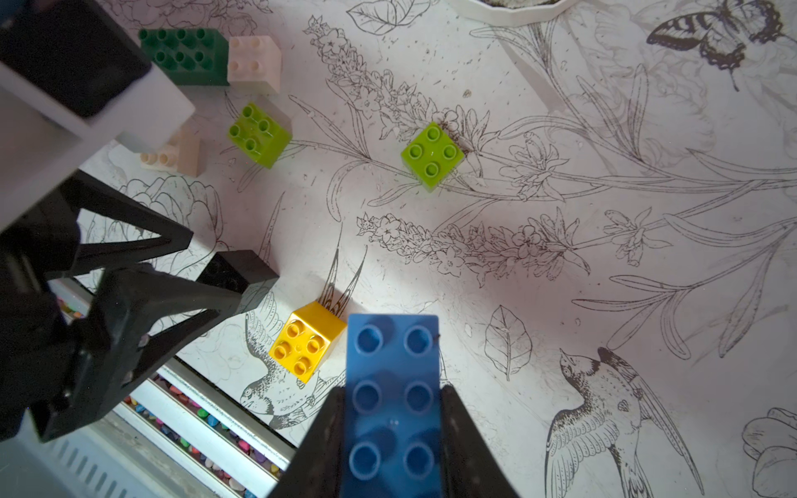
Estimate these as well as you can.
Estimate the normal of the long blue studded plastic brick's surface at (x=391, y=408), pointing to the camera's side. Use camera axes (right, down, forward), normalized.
(0.05, -0.23, -0.97)
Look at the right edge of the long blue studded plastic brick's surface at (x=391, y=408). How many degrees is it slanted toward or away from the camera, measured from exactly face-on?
Away by 2 degrees
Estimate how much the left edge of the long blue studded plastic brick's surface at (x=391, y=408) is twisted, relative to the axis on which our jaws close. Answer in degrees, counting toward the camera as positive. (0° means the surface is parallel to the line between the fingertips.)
2
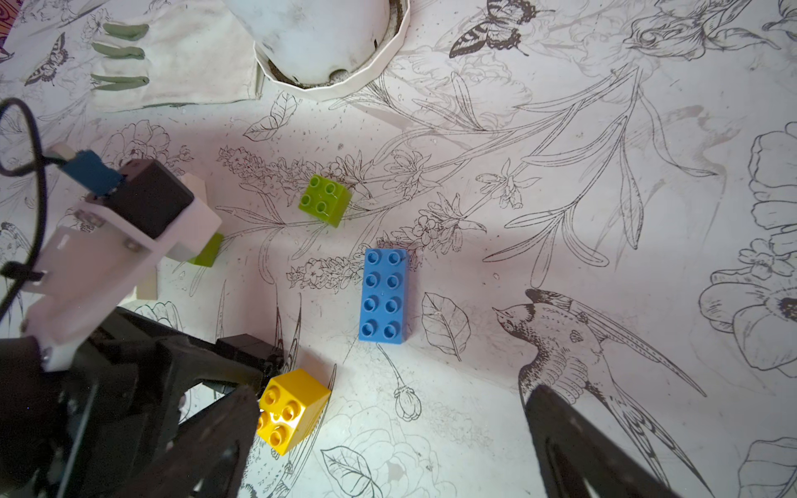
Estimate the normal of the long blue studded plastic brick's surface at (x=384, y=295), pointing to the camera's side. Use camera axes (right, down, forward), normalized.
(-0.23, -0.21, -0.95)
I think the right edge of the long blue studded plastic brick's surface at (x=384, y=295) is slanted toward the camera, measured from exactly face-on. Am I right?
Yes
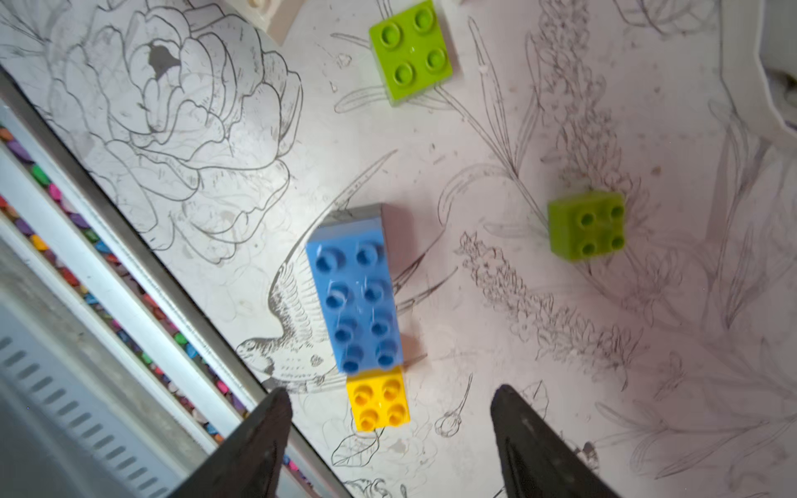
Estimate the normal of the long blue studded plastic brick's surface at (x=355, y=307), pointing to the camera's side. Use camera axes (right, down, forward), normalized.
(0.11, 0.33, -0.94)
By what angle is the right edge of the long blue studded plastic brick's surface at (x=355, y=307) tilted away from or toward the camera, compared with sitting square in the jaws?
Away by 5 degrees
